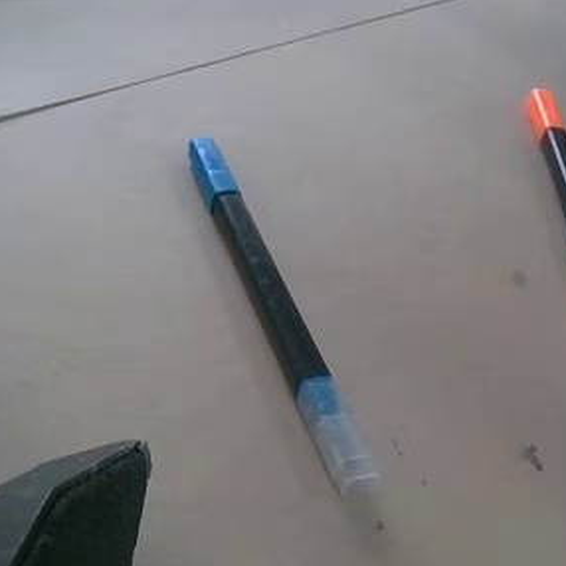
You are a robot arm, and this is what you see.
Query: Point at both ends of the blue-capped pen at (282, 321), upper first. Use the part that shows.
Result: (196, 138) and (362, 491)
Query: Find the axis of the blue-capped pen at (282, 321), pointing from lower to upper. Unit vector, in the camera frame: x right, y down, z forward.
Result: [-0.33, -0.67, 0.67]
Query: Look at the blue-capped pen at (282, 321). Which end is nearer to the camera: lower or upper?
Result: the lower end
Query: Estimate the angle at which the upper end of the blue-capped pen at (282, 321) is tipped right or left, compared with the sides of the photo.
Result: 25° left
